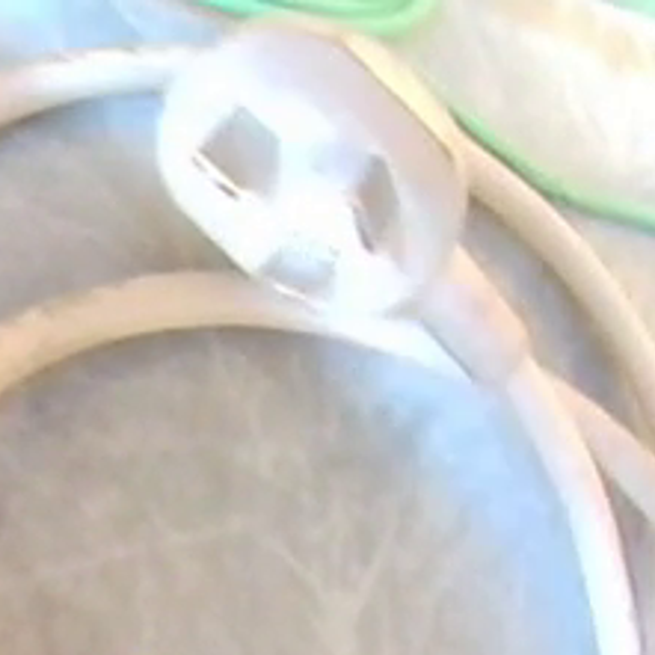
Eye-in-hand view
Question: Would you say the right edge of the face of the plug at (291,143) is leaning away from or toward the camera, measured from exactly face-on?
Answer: Toward the camera.

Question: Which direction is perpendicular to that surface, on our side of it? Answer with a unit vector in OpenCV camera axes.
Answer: x=-0.16, y=0.04, z=-0.99

